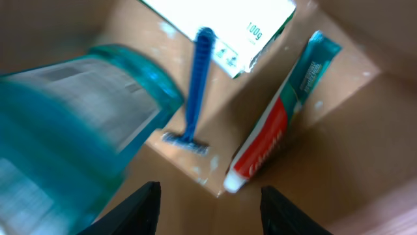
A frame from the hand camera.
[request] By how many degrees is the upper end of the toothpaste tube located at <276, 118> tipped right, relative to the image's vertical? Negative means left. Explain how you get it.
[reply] Ends: upper <330, 36>; lower <227, 190>
Result: 34
